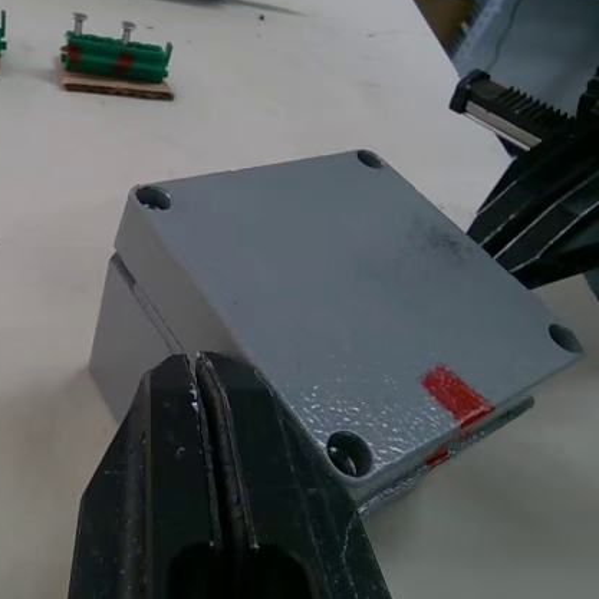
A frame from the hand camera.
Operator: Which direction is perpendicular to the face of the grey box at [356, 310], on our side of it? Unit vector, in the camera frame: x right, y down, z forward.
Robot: [0.42, -0.63, -0.65]
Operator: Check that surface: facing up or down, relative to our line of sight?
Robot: Up.
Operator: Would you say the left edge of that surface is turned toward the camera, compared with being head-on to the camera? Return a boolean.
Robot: True
